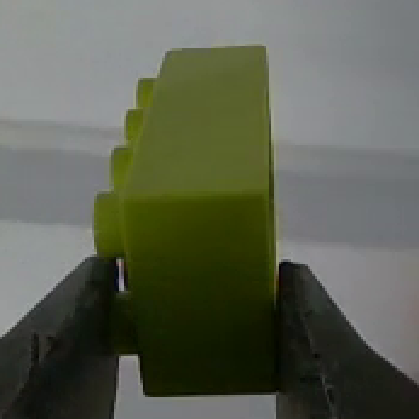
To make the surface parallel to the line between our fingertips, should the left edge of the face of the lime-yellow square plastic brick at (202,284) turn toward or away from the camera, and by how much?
Turn it toward the camera by 1°

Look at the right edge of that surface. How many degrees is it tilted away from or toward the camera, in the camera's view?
Toward the camera by 3°

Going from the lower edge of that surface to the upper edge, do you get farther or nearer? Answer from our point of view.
Nearer

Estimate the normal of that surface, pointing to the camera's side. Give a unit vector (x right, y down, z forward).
x=-0.04, y=0.45, z=-0.89

